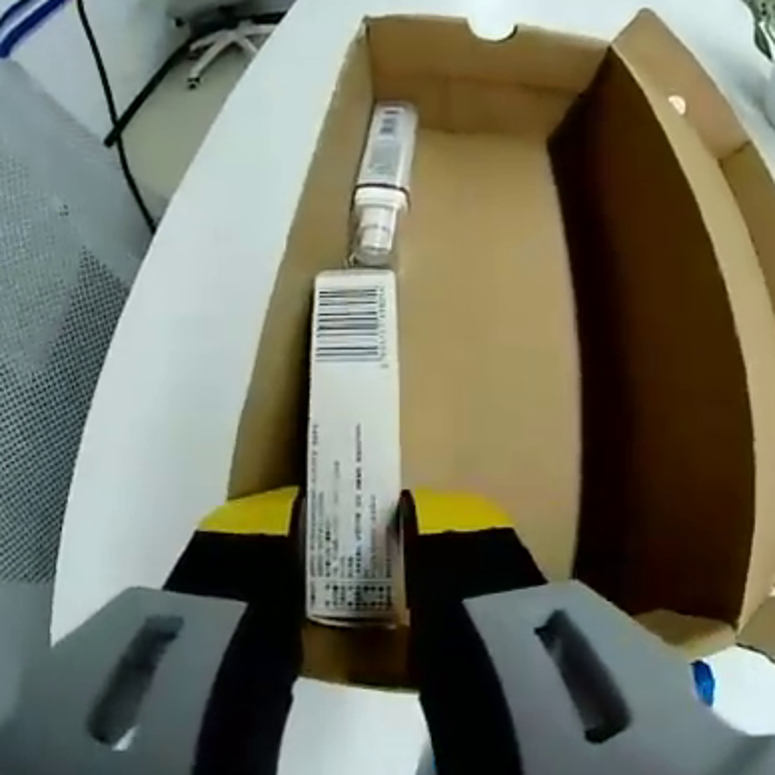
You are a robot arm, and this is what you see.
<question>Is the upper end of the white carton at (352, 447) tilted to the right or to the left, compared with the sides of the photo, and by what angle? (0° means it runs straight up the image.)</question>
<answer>0°.</answer>
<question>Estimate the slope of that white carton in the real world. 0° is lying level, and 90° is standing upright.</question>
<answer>4°.</answer>
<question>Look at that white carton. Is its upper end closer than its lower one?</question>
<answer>Nope.</answer>
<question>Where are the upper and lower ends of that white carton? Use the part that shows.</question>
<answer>(353, 269) and (352, 623)</answer>
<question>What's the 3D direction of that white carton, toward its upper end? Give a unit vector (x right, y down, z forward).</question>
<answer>(-0.03, -0.93, 0.35)</answer>
